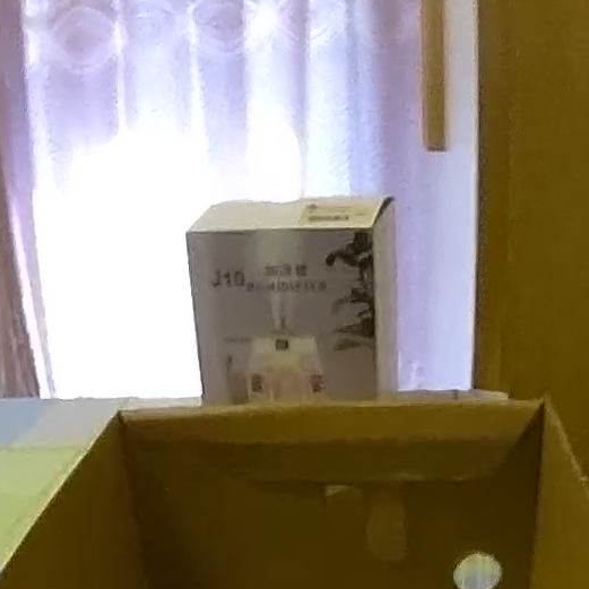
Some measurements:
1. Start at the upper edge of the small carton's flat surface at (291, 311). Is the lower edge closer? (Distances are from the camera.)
No.
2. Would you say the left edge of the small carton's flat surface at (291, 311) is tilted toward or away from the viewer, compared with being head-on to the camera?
Away.
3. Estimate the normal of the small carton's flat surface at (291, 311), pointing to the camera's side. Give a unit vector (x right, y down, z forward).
[-0.22, 0.25, -0.94]
